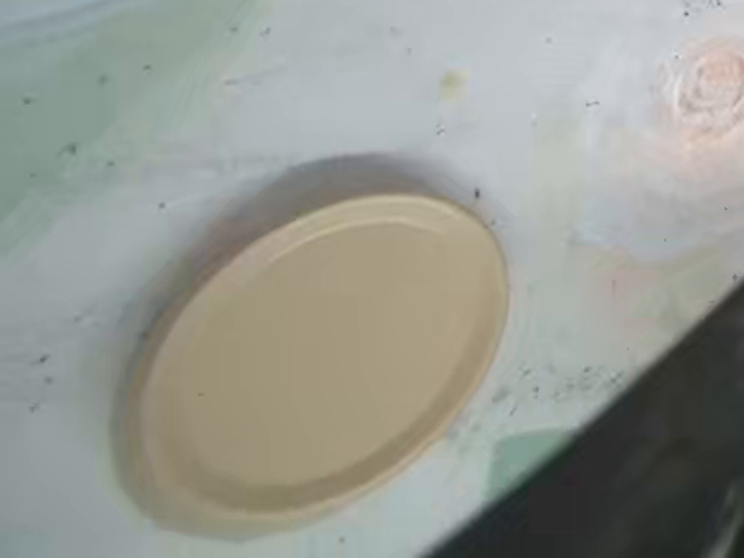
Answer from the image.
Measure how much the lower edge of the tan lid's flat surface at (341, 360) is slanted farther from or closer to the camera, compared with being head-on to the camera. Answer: 0°
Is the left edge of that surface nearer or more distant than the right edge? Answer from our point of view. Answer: nearer
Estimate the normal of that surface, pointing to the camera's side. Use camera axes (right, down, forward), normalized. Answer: x=0.20, y=-0.03, z=-0.98
